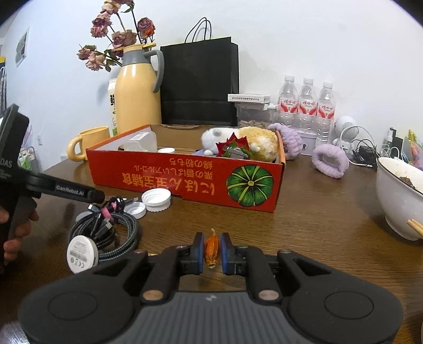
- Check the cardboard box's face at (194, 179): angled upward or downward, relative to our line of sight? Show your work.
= Normal (right, down, forward): (-0.27, 0.42, -0.87)
Result: Down.
